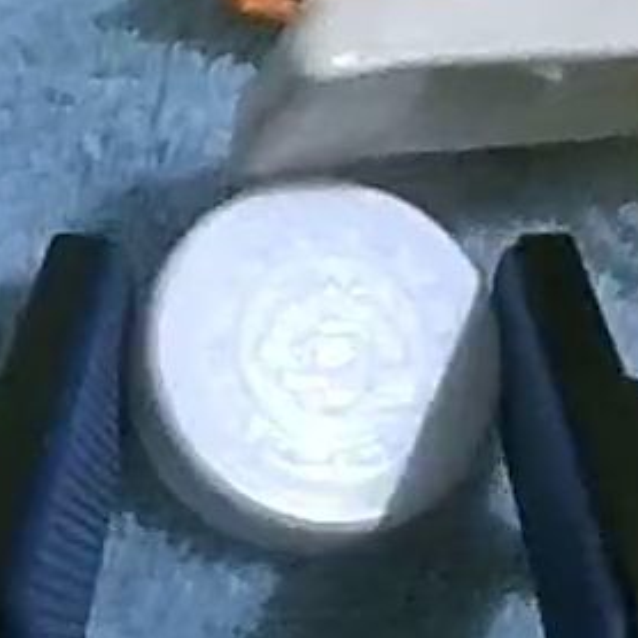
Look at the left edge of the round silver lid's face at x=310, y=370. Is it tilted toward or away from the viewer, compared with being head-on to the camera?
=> toward
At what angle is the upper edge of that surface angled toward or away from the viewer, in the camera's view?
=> away by 10°
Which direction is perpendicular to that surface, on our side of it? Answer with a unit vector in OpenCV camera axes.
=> [0.20, -0.20, -0.96]
